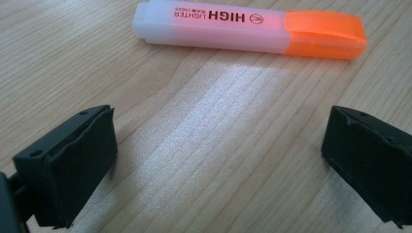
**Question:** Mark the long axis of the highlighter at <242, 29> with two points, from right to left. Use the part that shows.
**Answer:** <368, 38> and <132, 23>

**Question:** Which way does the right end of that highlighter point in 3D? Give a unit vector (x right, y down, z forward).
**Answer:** [1.00, 0.06, 0.00]

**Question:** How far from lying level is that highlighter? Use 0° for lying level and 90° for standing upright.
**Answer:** 0 deg

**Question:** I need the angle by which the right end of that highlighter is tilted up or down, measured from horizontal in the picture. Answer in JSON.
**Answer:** {"direction": "down", "degrees": 4}

